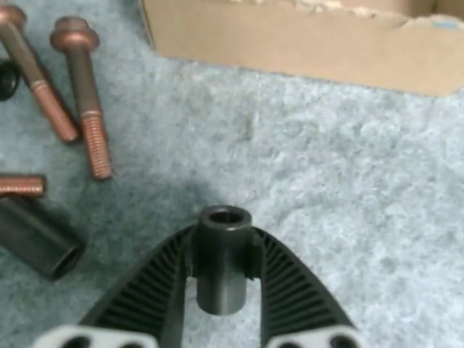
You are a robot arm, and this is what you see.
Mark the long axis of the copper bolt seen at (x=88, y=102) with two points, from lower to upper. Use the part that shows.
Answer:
(x=104, y=178) and (x=70, y=16)
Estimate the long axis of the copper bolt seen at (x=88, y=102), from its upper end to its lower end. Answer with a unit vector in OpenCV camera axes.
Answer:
(0.26, 0.95, -0.16)
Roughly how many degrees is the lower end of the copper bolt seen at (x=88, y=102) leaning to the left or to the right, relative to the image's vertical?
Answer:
right by 12 degrees
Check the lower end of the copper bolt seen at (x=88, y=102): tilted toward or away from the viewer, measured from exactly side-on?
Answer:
toward
